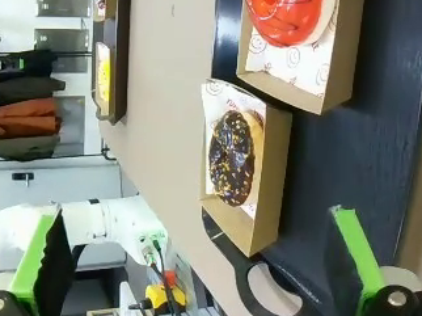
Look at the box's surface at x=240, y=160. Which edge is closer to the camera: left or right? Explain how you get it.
Normal (right, down, forward): (-0.90, 0.07, -0.44)
Result: the right edge
